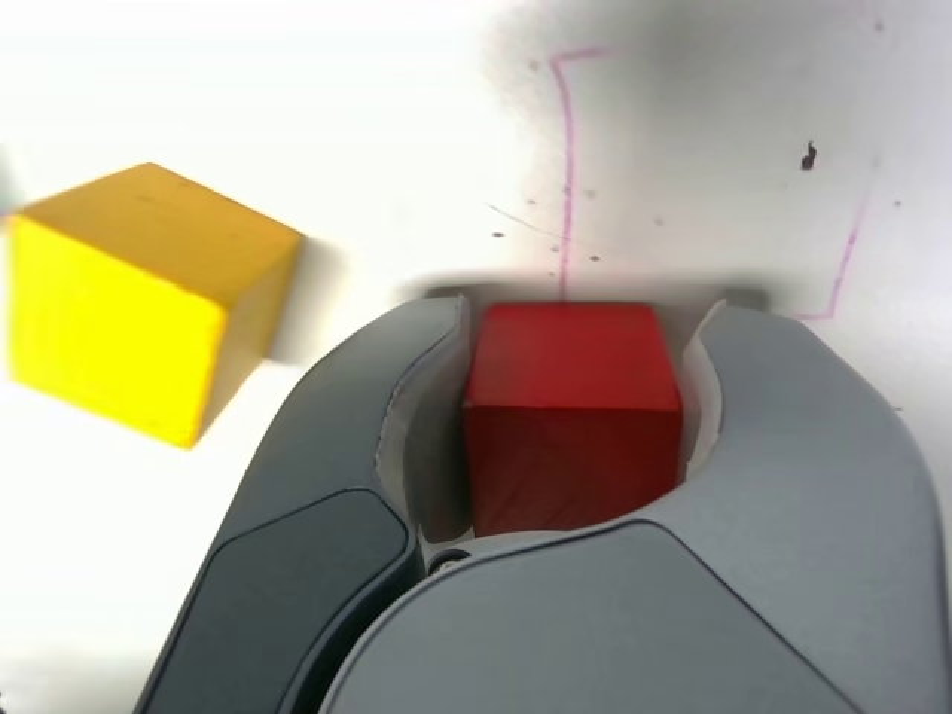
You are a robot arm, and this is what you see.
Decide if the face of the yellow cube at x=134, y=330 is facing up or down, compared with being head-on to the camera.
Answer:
Down
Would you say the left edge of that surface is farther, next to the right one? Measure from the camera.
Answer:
Yes
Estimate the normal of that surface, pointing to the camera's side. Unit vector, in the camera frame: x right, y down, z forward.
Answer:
[-0.09, 0.49, -0.87]
